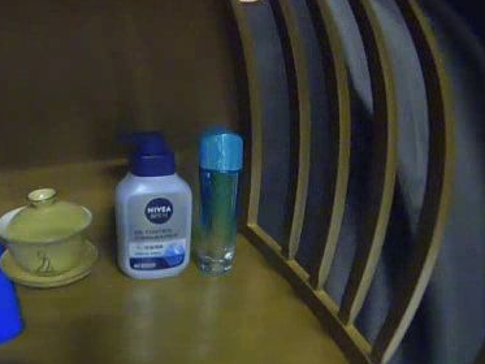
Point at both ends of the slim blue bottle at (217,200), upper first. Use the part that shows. (218,127) and (209,273)
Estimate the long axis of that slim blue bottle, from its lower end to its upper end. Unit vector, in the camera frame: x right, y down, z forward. (0.11, -0.91, -0.39)
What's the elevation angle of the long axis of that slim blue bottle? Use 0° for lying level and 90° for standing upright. 87 degrees
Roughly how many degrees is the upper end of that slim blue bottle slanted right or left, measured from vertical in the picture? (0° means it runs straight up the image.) right by 3 degrees
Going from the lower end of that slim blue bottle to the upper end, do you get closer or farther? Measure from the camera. closer
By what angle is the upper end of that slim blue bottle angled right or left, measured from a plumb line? 0 degrees
